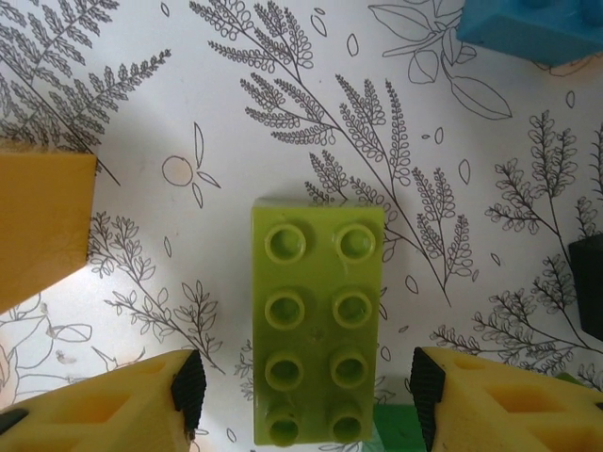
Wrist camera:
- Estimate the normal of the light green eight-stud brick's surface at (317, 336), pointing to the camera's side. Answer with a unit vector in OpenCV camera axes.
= x=0.08, y=0.22, z=-0.97
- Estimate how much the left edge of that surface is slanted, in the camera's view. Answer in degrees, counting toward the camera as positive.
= 8
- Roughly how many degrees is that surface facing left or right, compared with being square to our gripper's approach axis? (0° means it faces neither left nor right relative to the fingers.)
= Right by 5 degrees
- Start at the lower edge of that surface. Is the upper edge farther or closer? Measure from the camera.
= Closer
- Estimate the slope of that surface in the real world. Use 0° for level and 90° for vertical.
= 2 degrees
